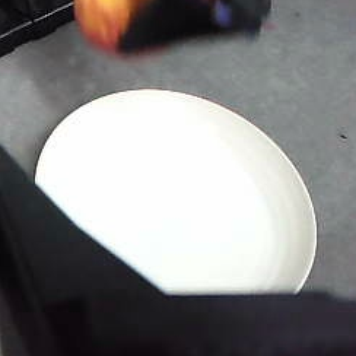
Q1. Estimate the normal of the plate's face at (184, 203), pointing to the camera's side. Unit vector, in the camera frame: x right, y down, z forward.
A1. [0.19, -0.54, -0.82]

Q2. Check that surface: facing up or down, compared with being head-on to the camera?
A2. up

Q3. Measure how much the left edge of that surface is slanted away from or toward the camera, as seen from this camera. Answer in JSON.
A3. {"direction": "toward", "degrees": 13}

